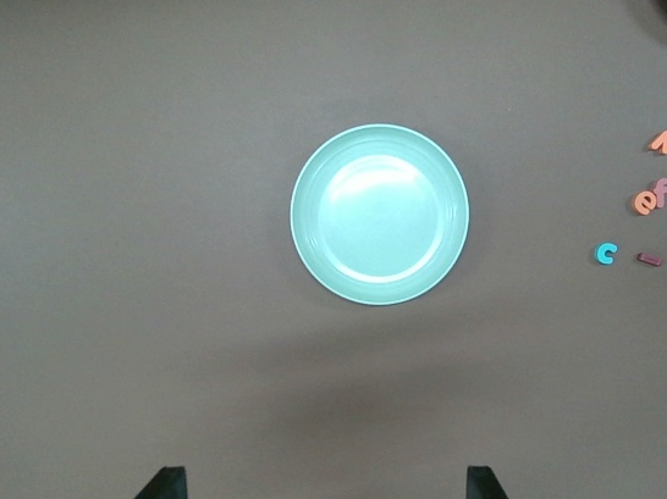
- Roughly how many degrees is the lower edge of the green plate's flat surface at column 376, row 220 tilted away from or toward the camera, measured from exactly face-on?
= 0 degrees
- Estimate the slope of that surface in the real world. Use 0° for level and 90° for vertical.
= 0 degrees
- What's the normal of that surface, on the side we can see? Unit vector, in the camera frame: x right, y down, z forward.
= [-0.04, 0.06, -1.00]
